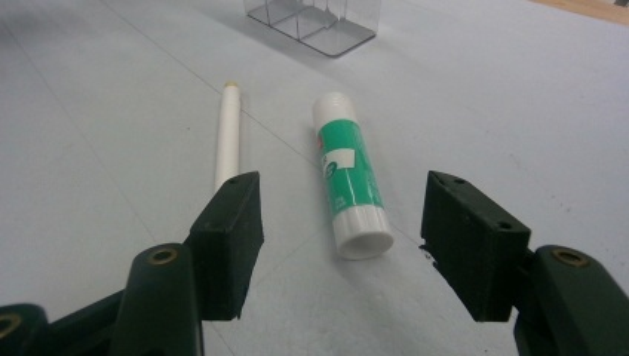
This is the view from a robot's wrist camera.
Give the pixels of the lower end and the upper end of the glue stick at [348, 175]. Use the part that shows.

[365, 258] and [330, 92]

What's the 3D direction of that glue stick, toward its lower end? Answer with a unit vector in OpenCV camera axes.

(0.10, 0.78, -0.62)

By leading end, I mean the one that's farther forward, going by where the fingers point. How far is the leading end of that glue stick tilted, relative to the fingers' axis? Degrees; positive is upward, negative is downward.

34

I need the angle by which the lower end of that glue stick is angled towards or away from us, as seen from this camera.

41 deg towards us

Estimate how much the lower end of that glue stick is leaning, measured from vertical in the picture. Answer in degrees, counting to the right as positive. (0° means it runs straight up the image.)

12

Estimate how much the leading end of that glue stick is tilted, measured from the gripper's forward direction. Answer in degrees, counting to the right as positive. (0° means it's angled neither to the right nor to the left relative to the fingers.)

-7

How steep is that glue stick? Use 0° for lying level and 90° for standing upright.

1 deg

